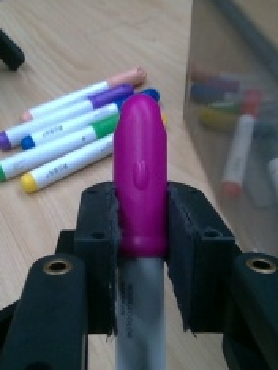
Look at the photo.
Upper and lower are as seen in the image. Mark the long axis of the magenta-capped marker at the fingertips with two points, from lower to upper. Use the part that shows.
<142, 257> and <141, 95>
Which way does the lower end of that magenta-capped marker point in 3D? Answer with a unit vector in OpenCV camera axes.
[0.01, 0.97, -0.24]
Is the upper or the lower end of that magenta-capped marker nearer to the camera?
lower
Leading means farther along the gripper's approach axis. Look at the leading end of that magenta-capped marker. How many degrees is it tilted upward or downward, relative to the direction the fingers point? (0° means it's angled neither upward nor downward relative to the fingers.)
59° up
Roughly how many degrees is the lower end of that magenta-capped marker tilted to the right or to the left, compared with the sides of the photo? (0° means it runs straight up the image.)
1° right
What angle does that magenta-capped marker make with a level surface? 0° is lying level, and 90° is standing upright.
26°
